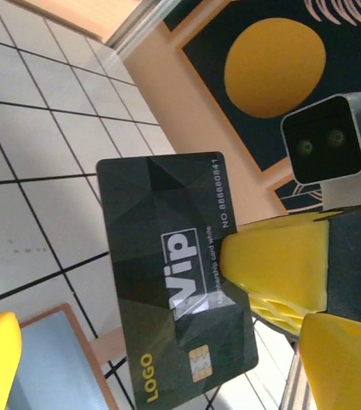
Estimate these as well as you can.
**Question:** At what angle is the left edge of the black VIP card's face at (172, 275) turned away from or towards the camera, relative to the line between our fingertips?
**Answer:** 26° towards

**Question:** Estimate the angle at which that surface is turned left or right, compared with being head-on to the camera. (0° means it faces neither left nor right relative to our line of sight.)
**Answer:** 28° right

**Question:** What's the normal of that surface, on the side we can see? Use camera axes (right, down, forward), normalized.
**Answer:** [0.49, -0.10, -0.86]

